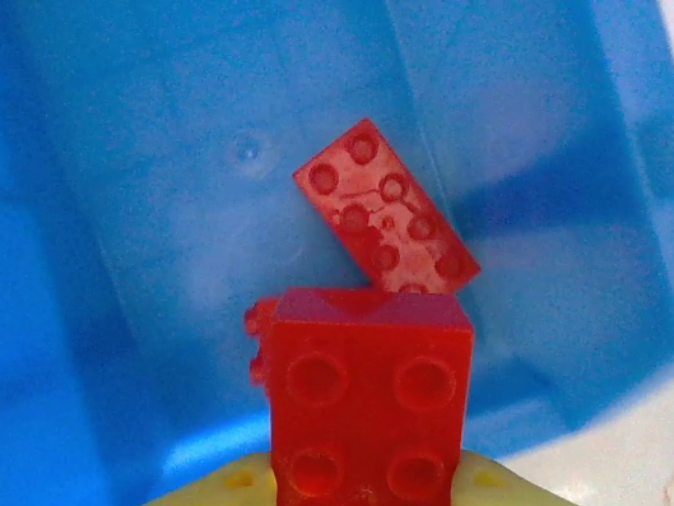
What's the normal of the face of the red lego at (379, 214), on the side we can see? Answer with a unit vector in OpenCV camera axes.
(-0.04, -0.03, -1.00)

